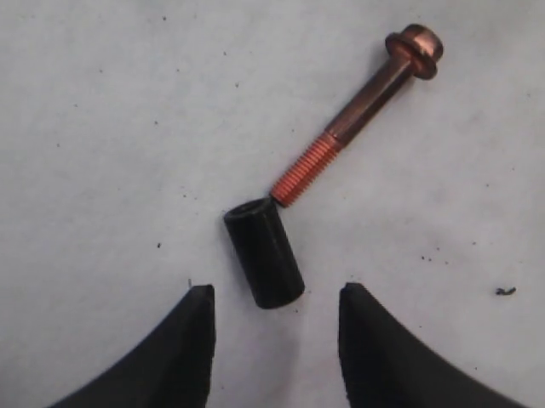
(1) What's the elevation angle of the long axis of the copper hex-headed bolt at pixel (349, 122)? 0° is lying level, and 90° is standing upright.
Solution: 8°
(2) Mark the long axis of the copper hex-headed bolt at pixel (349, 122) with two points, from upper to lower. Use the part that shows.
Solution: (432, 31) and (277, 201)
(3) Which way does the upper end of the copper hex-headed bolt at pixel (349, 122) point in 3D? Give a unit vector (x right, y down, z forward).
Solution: (0.66, -0.72, -0.22)
